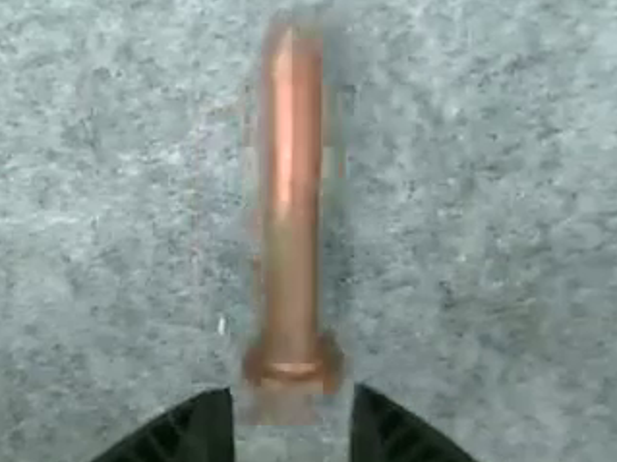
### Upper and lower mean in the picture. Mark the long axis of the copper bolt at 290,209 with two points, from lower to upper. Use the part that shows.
286,391 and 294,22

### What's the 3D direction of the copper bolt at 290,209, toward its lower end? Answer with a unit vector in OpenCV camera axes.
[-0.03, 0.92, 0.38]

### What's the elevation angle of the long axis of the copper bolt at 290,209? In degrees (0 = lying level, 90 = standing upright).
2°

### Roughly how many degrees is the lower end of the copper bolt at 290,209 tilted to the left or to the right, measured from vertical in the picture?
1° left

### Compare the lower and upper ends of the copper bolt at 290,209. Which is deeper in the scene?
Lower

